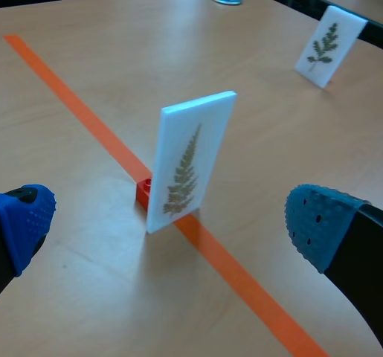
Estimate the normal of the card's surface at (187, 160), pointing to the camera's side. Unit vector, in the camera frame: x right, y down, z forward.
(0.62, 0.59, -0.51)
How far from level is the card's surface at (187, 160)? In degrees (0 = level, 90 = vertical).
80 deg
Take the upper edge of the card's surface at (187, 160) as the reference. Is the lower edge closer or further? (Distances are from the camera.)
further
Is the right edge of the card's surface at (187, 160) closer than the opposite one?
no
